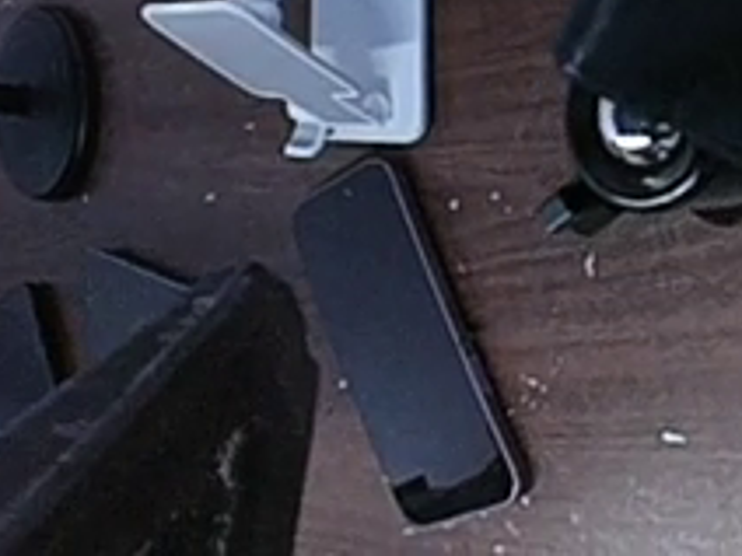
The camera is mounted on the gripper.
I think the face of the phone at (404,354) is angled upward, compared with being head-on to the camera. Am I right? No.
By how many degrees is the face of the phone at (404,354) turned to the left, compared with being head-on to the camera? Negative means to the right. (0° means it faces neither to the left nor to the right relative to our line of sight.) 46
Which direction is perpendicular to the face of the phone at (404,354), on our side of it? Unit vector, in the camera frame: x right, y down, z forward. x=-0.72, y=0.13, z=-0.68
